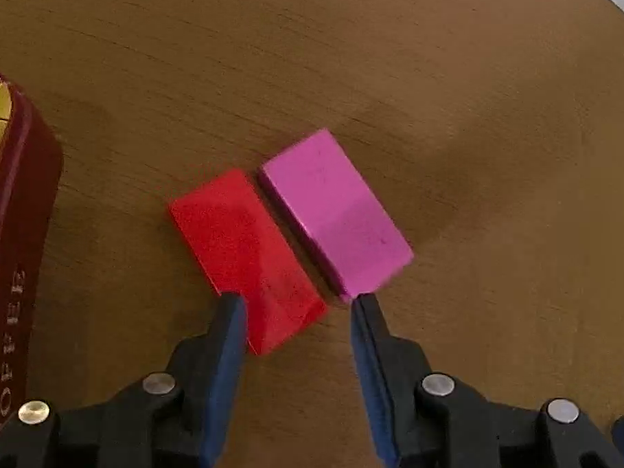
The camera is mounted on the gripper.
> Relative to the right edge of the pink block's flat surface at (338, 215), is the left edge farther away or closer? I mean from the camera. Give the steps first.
Normal (right, down, forward): [0.20, -0.15, -0.97]
Result: Closer.
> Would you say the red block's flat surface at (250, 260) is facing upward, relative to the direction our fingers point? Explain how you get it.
Normal (right, down, forward): [0.20, -0.14, -0.97]
Fingers: [-0.03, -0.37, 0.93]
Result: Yes.
